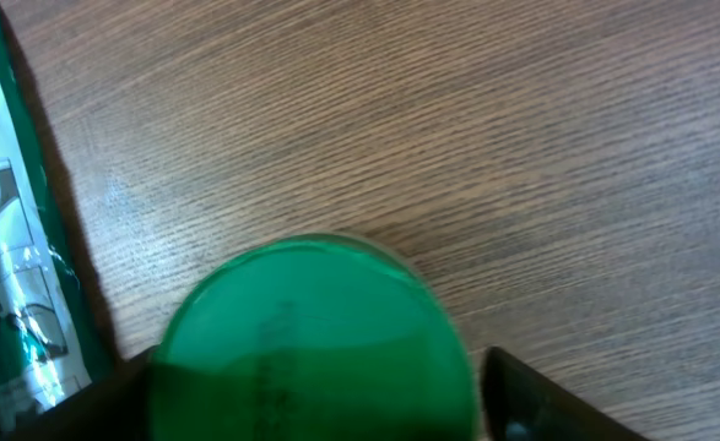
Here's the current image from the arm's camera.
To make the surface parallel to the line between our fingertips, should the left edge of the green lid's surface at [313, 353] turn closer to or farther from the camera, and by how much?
Turn it 6 degrees closer to the camera
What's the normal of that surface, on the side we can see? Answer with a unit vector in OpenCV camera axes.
[-0.03, 0.00, -1.00]
